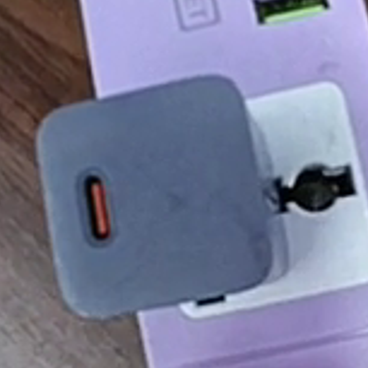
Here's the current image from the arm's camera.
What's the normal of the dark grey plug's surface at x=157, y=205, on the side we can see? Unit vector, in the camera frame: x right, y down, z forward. x=-0.18, y=-0.10, z=-0.98
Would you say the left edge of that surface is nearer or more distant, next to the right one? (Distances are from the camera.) More distant.
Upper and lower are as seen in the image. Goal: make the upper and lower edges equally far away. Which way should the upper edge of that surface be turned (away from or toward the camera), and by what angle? Turn it toward the camera by 5 degrees.
